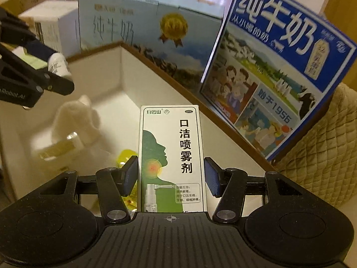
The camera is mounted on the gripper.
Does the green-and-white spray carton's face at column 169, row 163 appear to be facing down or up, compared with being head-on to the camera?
Up

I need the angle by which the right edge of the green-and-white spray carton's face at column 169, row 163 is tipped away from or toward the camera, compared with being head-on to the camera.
Away by 2 deg

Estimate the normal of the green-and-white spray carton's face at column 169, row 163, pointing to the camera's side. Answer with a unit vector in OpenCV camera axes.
x=0.07, y=-0.38, z=-0.92

